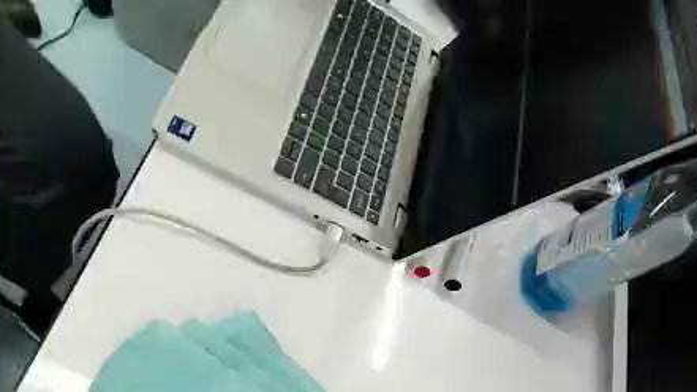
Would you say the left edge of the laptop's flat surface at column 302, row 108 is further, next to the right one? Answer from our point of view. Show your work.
Normal (right, down, forward): x=0.44, y=-0.58, z=-0.68
Result: no
